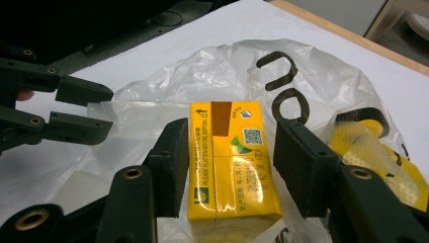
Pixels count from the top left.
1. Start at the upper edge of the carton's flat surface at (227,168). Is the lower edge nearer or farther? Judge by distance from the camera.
Nearer.
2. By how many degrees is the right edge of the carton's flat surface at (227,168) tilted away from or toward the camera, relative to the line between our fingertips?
Toward by 1°.
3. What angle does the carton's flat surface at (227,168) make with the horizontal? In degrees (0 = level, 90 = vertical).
3°.
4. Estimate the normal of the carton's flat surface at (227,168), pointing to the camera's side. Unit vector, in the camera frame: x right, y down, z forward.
x=0.00, y=-0.57, z=-0.82
